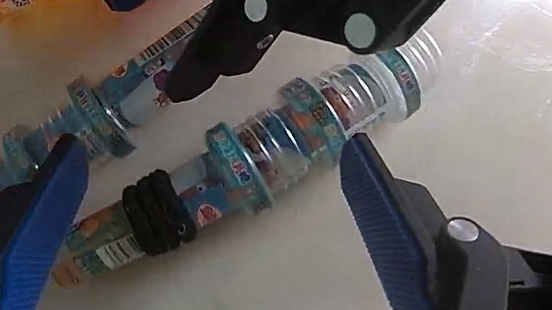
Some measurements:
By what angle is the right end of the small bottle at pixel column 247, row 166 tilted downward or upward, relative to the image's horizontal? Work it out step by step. Ends: right column 438, row 45; left column 47, row 266
Result: 30 deg up.
